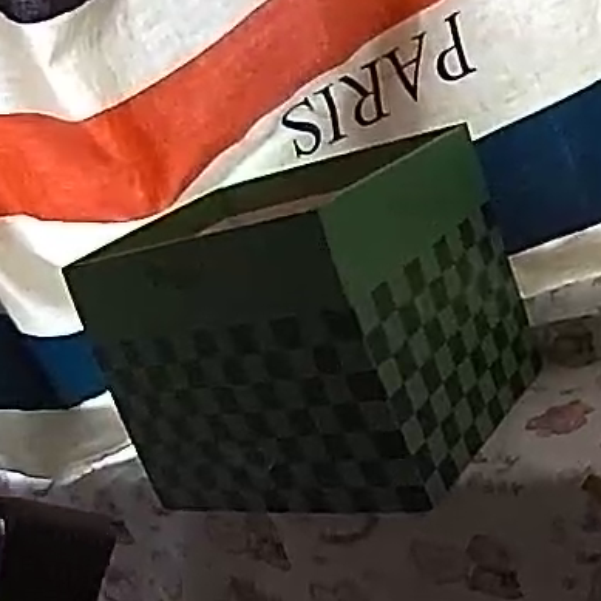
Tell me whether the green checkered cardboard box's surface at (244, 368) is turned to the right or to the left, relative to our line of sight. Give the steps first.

Normal (right, down, forward): [-0.56, 0.39, -0.73]
Result: left

